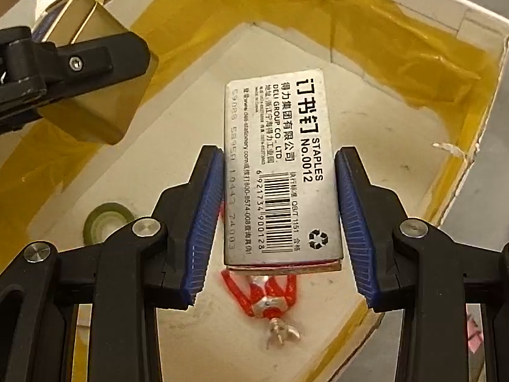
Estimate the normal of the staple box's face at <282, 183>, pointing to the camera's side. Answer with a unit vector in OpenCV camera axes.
[-0.16, -0.24, -0.96]
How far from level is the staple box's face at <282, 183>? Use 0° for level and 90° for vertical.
5 degrees.
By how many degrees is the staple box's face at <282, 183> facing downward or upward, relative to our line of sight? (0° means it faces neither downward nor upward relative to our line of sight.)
15 degrees up.
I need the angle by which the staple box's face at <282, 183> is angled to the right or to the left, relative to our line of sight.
6 degrees left.
